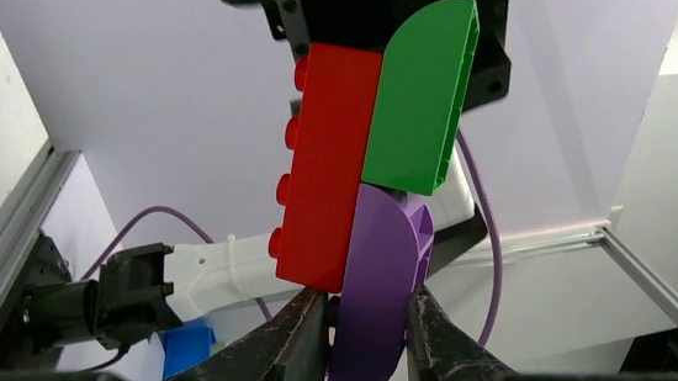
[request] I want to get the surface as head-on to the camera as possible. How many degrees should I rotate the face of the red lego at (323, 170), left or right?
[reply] turn it 14 degrees right
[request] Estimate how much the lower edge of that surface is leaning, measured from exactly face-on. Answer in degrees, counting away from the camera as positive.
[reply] 6
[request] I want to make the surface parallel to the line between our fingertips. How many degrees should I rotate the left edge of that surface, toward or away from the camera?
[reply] turn it 7 degrees toward the camera
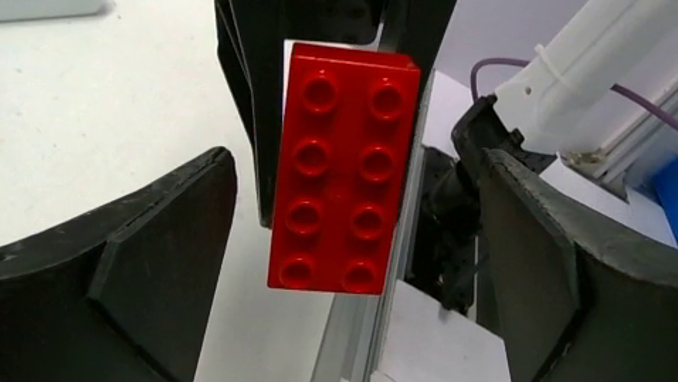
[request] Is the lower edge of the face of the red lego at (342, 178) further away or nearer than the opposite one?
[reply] further away
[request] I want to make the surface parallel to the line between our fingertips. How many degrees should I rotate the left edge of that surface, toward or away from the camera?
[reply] turn it 4 degrees away from the camera
